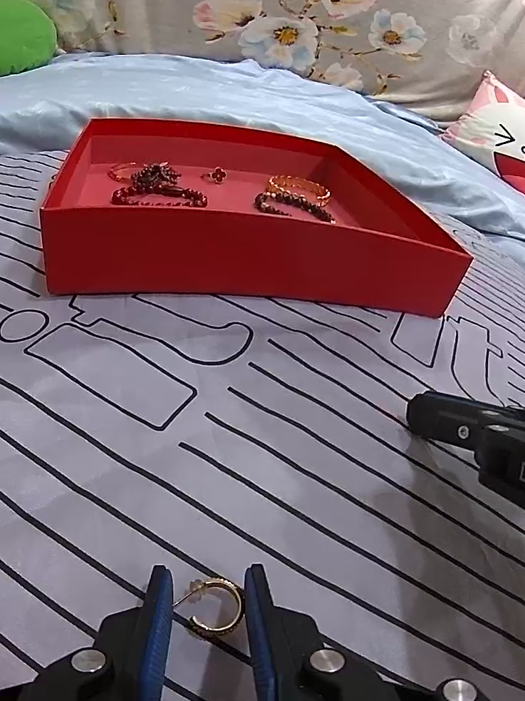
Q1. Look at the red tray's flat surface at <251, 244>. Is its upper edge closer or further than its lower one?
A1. Closer.

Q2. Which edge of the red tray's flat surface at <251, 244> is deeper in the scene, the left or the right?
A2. Right.

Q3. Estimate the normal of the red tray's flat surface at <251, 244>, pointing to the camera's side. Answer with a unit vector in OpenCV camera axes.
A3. x=0.21, y=0.69, z=-0.69

